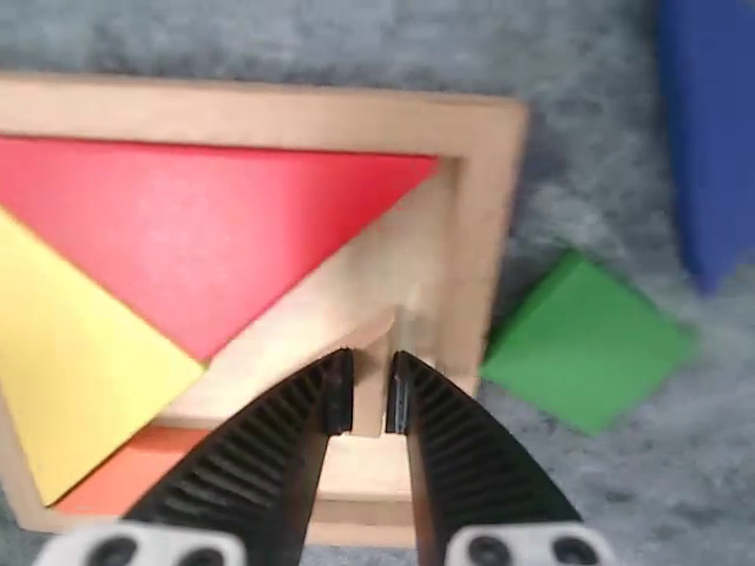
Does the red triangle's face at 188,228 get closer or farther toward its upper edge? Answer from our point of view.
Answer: Closer
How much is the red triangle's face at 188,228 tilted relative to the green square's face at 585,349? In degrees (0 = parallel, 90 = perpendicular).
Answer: 2 degrees
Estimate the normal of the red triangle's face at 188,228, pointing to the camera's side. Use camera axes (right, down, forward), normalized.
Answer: (-0.02, 0.47, -0.88)
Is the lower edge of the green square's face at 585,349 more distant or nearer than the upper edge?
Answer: More distant
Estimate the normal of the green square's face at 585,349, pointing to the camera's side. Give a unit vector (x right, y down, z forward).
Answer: (-0.04, 0.47, -0.88)
